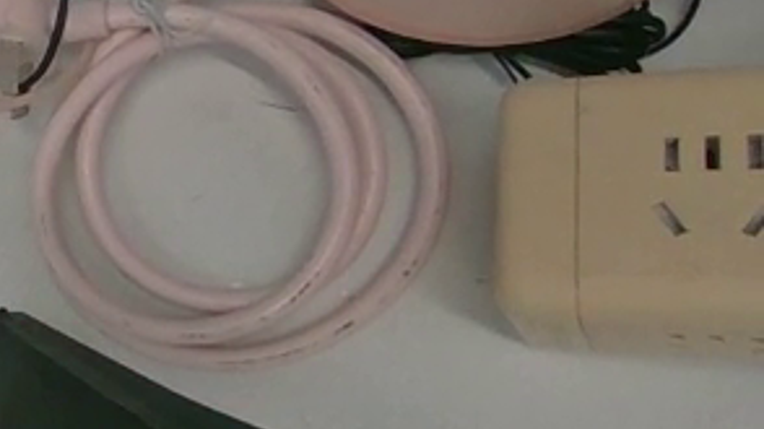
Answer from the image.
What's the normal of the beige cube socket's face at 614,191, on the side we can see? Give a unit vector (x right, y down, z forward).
(-0.24, -0.18, -0.95)
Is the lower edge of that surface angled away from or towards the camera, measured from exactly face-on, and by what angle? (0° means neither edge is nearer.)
11 degrees towards the camera
